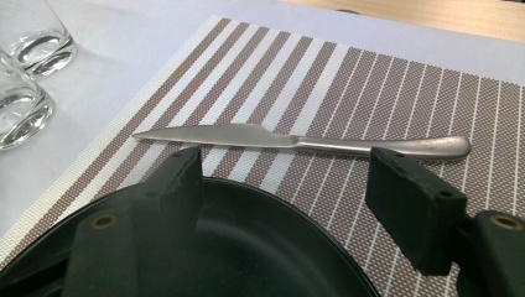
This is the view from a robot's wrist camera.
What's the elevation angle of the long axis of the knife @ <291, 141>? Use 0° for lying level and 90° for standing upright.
0°
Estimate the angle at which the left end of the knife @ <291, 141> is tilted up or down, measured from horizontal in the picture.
up by 4°
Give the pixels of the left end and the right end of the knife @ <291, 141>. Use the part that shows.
<133, 129> and <469, 154>
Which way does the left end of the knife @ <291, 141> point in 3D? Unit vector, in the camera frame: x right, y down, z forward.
(-0.98, -0.08, 0.19)
